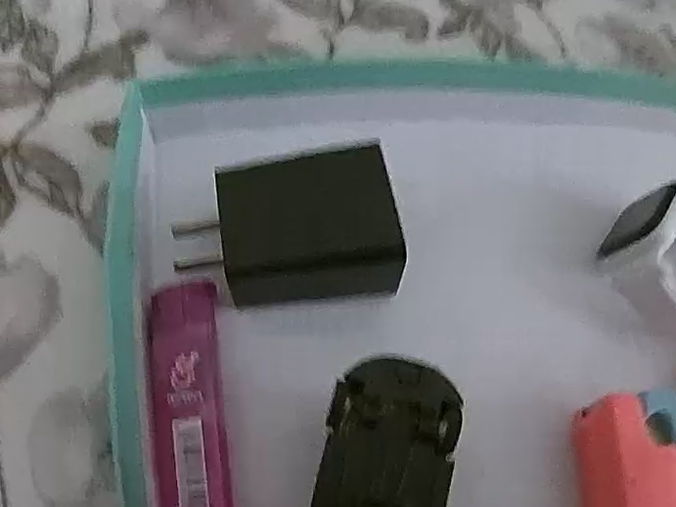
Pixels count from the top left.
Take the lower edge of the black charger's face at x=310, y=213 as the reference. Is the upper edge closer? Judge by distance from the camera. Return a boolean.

False

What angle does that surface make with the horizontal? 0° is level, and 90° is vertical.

6 degrees.

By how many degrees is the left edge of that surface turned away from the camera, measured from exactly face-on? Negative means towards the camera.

3

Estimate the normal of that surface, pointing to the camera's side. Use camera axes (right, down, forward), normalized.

x=-0.01, y=-0.44, z=-0.90

